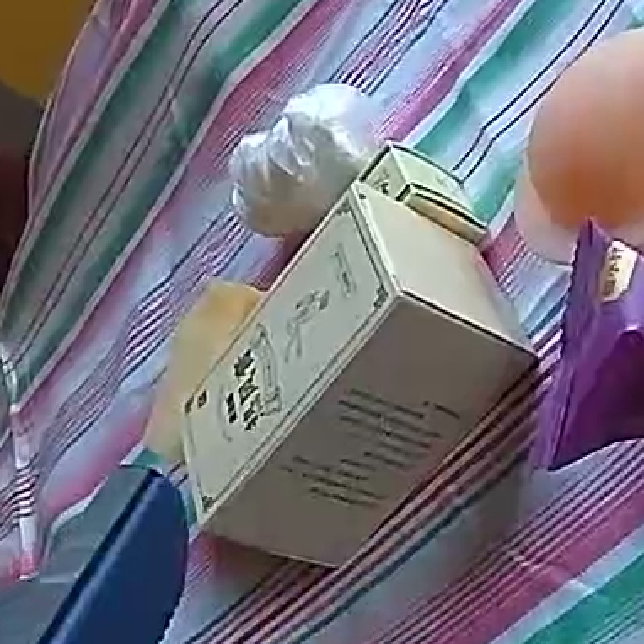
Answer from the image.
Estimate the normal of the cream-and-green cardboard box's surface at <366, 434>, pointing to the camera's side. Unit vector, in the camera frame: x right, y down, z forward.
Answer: x=0.22, y=0.62, z=-0.75
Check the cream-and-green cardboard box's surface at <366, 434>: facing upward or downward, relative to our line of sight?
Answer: Down
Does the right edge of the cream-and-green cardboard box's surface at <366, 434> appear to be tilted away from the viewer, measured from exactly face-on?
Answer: Yes
